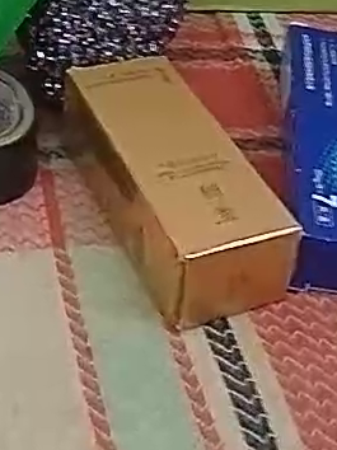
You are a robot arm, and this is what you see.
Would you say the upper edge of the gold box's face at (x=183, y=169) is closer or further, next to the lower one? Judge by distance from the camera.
further
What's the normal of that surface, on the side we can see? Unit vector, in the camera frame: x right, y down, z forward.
[0.07, -0.74, -0.67]
